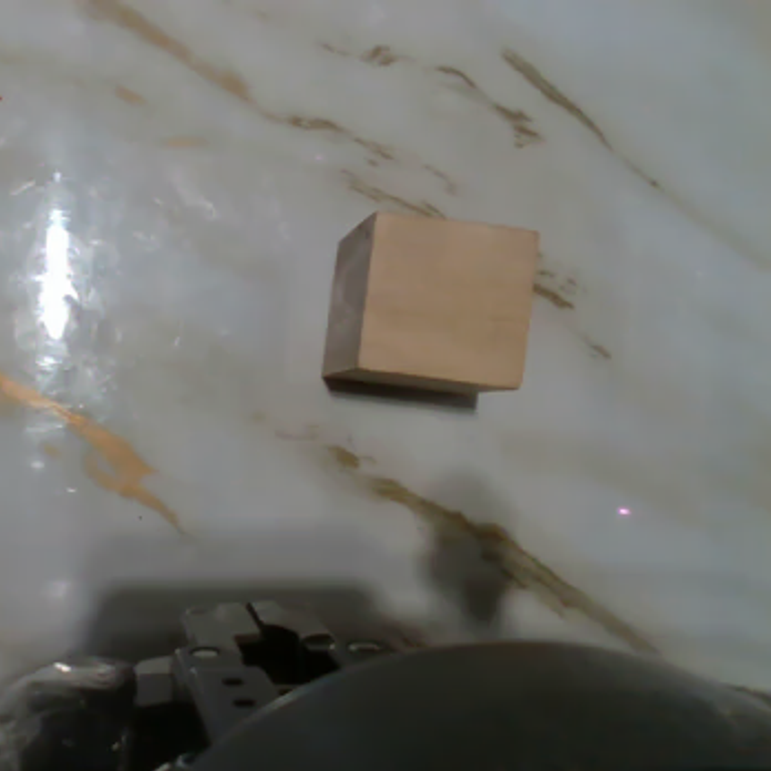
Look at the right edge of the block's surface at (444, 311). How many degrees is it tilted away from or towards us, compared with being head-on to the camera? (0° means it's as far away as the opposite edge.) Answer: 22 degrees away
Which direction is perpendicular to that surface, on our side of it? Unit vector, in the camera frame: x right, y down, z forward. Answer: x=0.33, y=-0.02, z=-0.94
